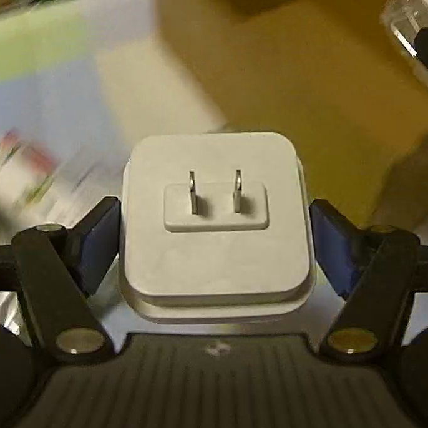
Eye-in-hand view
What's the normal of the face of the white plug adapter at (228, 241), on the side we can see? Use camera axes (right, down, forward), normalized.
[0.00, -0.39, -0.92]
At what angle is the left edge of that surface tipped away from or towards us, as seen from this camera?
towards by 2°
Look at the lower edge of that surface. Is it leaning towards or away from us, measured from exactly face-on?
towards
